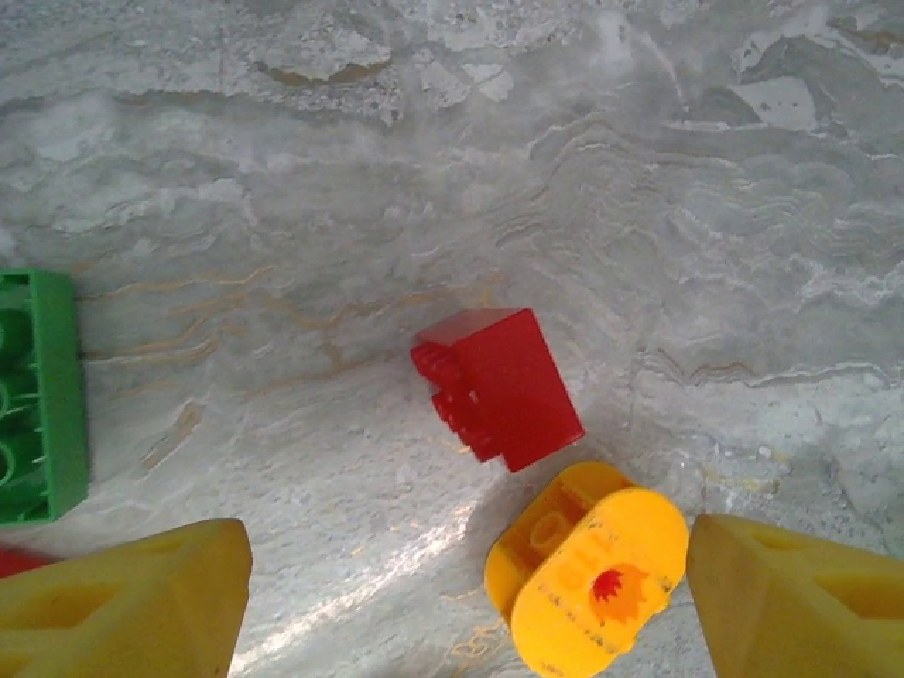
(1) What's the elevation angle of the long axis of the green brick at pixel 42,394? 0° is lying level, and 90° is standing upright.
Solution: 1 deg
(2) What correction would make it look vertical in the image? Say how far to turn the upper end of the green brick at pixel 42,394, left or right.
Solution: turn it 2 deg right
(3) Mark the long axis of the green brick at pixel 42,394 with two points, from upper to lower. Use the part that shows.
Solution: 38,270 and 46,521
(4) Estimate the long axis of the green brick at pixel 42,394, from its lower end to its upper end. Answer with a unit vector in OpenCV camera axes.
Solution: (-0.01, -1.00, -0.02)
